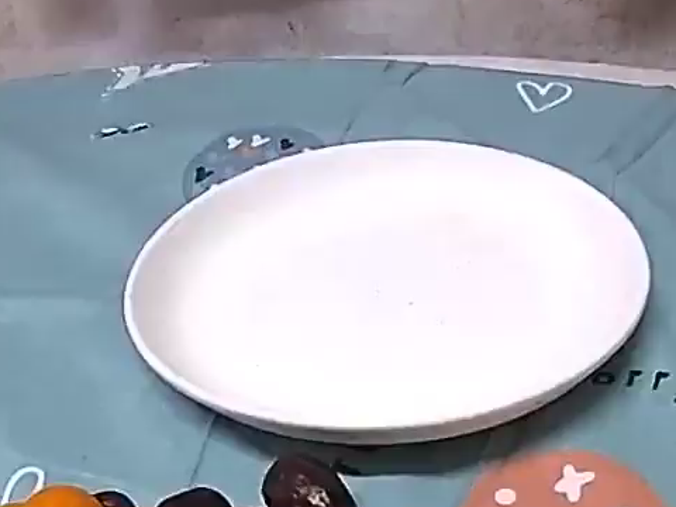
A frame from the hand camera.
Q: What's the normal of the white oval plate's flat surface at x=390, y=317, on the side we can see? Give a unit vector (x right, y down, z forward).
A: [-0.12, -0.83, -0.54]
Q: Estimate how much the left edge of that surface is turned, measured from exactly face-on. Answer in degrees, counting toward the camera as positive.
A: -7
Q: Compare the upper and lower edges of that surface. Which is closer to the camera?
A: The lower edge.
